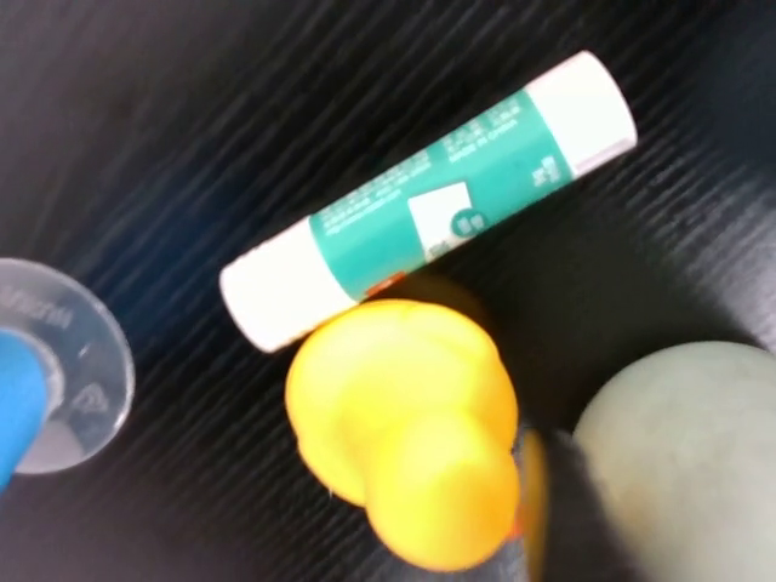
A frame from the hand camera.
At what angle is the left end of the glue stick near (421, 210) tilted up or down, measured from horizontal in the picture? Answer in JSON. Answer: {"direction": "down", "degrees": 32}
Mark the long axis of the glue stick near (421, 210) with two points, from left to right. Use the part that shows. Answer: (237, 323) and (618, 89)
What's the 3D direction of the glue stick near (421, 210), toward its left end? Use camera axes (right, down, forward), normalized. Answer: x=-0.85, y=0.51, z=0.16
